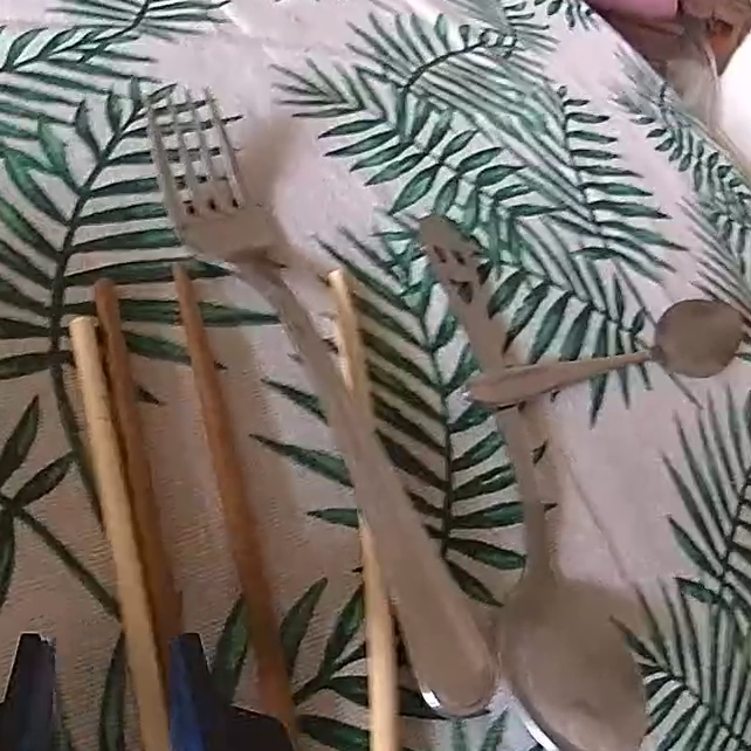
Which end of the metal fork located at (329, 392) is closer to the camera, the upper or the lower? the lower end
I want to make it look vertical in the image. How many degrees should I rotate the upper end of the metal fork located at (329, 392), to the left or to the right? turn it to the right by 27 deg
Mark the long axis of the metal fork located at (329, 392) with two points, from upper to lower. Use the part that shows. (149, 88) and (474, 713)
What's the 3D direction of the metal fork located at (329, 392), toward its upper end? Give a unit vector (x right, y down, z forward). [-0.45, -0.81, 0.38]
